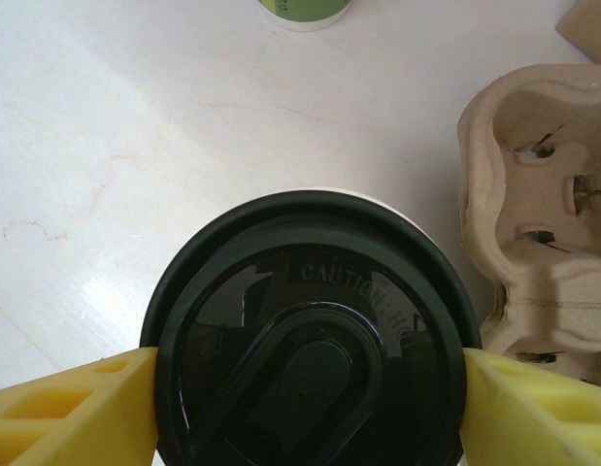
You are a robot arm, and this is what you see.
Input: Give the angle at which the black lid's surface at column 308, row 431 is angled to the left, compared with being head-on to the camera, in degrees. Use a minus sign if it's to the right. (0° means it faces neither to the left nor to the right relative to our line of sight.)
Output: -2
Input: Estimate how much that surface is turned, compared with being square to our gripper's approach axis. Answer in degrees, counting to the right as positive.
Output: 2
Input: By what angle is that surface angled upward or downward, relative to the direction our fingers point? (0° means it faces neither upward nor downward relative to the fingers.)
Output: Up by 31 degrees.
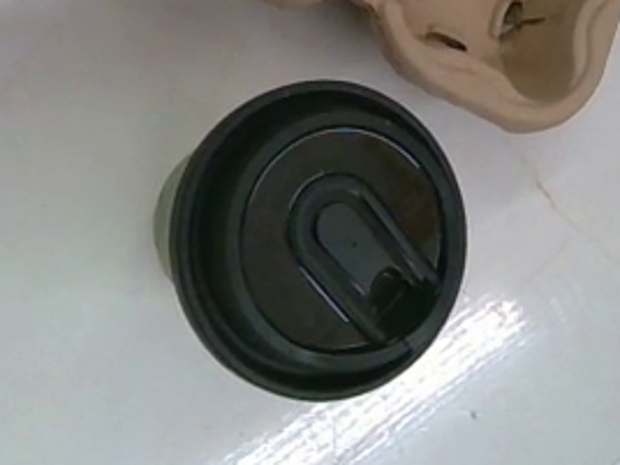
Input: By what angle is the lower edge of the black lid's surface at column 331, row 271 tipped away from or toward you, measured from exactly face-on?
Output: Away by 3 degrees.
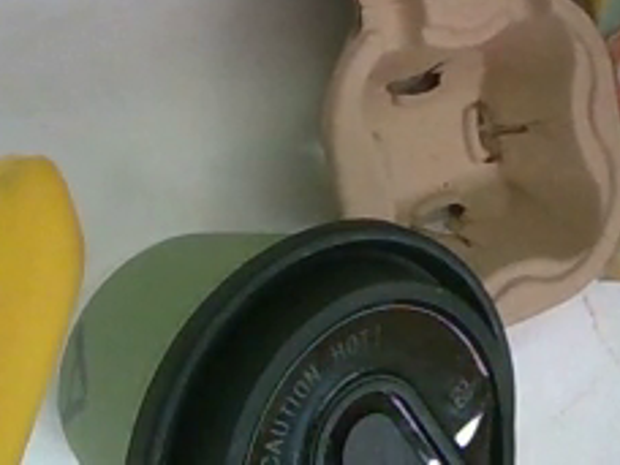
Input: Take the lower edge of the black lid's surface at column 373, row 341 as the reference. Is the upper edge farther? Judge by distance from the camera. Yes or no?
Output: No.
